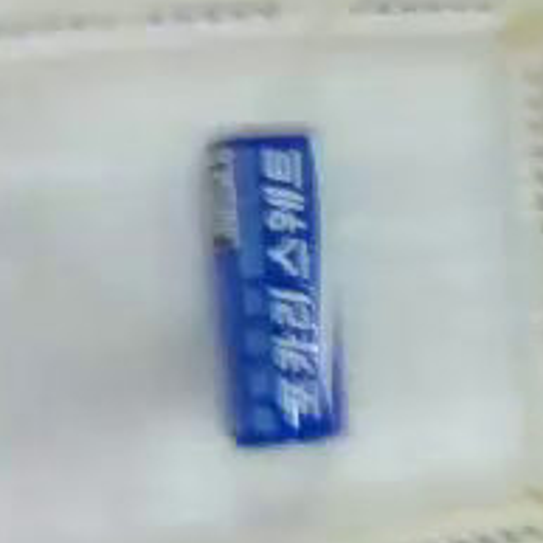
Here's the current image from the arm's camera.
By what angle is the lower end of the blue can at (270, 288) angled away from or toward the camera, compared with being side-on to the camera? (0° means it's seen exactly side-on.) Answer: away by 1°
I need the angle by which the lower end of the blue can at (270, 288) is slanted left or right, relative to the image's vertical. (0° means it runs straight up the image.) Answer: right by 6°
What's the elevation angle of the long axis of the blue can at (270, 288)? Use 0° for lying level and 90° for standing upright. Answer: 1°
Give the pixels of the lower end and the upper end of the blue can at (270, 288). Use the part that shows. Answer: (287, 445) and (256, 131)
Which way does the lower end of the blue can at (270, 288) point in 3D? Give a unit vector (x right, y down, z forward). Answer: x=0.10, y=1.00, z=0.00
